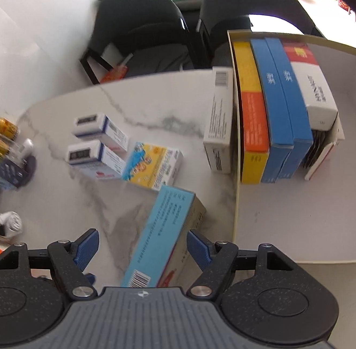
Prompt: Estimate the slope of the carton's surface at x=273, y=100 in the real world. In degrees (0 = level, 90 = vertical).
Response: 1°

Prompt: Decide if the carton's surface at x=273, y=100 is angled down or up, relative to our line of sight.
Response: up

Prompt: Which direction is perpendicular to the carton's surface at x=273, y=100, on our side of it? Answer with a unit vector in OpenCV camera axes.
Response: x=-0.26, y=-0.35, z=-0.90

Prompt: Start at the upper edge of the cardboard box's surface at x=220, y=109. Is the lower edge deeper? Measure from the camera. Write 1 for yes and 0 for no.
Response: 0

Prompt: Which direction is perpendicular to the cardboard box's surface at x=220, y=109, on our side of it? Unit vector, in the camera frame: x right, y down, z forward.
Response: x=-0.24, y=-0.36, z=-0.90

